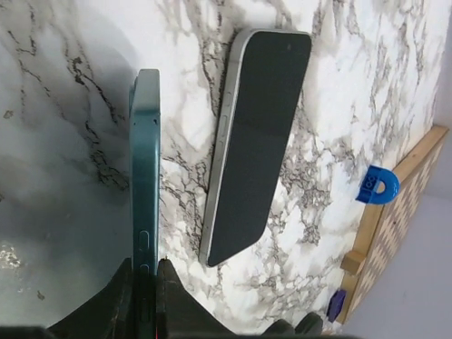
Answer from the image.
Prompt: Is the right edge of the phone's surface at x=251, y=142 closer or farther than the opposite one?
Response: farther

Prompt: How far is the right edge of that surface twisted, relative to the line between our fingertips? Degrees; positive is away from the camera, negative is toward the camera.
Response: 42

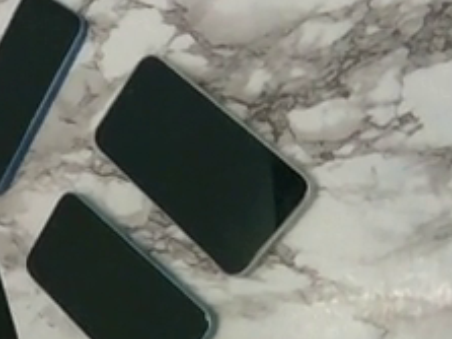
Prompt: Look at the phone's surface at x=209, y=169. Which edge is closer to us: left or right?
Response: the right edge

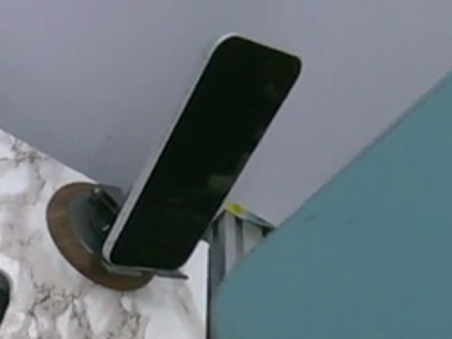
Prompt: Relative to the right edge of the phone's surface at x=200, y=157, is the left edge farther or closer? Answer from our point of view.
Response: closer

